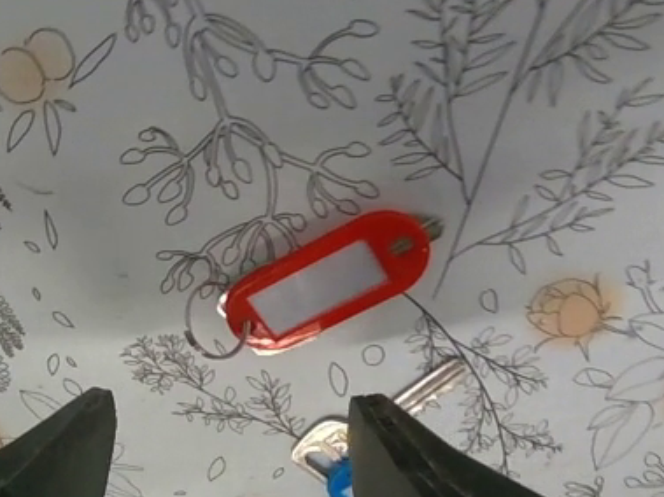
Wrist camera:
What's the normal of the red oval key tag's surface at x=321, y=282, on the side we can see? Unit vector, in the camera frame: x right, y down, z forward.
x=0.19, y=0.54, z=-0.82

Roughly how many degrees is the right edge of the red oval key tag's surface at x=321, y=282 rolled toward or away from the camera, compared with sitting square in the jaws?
5 deg away from the camera

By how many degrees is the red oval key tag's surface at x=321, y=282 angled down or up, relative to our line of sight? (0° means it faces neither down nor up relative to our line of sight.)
36 deg down

